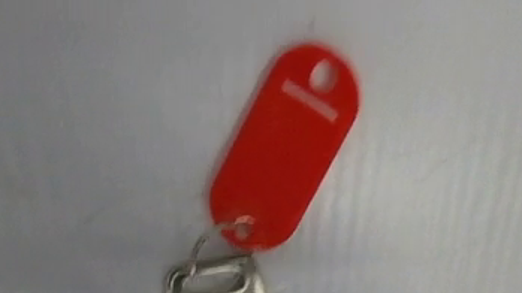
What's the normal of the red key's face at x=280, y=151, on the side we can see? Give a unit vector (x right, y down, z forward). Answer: (0.25, 0.15, -0.96)
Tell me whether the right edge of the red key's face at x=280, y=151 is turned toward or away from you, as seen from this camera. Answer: Away from me
